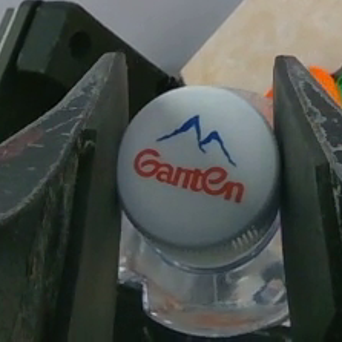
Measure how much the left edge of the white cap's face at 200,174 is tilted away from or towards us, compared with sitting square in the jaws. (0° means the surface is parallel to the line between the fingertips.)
away by 1°
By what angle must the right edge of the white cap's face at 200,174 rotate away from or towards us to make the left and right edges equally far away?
turn it away from us by 2°
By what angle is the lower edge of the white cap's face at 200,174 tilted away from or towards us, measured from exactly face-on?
towards by 8°
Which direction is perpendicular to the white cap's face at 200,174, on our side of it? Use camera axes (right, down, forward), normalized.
(-0.08, -0.14, -0.99)
